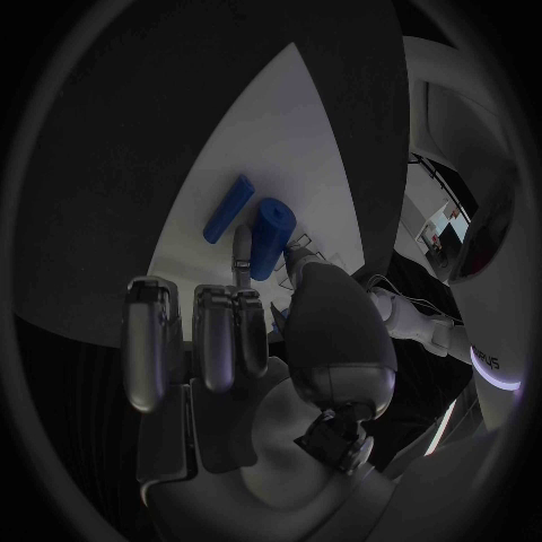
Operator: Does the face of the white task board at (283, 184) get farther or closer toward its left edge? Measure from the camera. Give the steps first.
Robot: Normal (right, down, forward): x=0.32, y=0.81, z=-0.49
Result: closer
